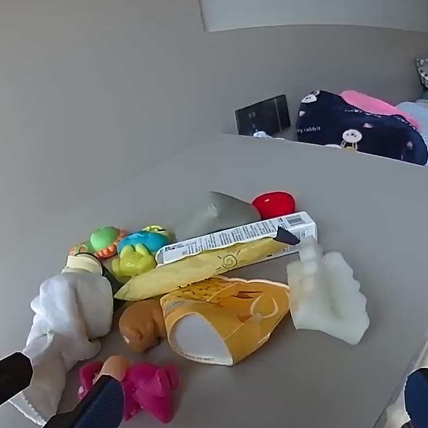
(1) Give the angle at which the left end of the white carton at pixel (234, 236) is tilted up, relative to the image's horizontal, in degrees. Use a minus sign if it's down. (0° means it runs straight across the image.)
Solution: -14
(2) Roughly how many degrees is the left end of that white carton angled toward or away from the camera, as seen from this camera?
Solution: 4 degrees toward
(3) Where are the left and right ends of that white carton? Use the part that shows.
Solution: (155, 257) and (314, 216)
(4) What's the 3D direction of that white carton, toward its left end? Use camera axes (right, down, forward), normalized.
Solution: [-0.97, 0.24, -0.03]
